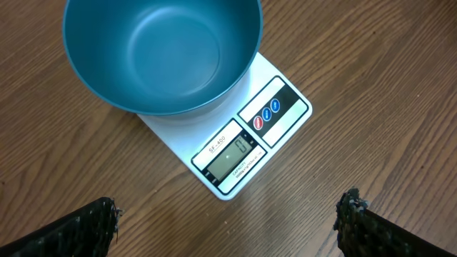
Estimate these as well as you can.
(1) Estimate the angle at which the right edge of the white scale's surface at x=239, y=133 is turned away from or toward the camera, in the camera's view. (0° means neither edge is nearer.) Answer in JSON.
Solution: {"direction": "away", "degrees": 8}
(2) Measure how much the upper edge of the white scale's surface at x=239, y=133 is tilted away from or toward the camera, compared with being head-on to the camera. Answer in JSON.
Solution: {"direction": "away", "degrees": 5}
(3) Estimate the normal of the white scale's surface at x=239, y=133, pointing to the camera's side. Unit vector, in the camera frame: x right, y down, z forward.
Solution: (0.09, -0.10, -0.99)
